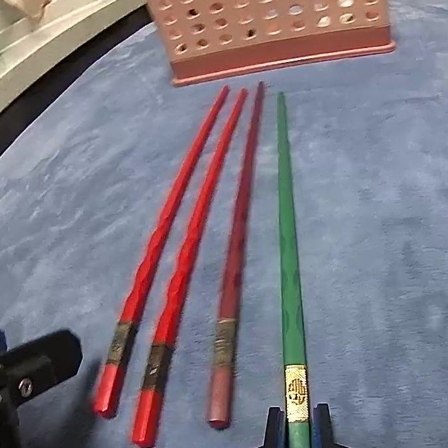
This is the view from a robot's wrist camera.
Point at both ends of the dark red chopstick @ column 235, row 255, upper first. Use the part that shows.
column 261, row 84 and column 218, row 429
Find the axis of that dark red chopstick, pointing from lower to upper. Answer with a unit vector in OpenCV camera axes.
x=0.11, y=-0.69, z=0.71
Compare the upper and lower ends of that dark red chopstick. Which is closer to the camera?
the lower end
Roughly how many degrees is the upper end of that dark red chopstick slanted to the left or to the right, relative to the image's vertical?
7 degrees to the right
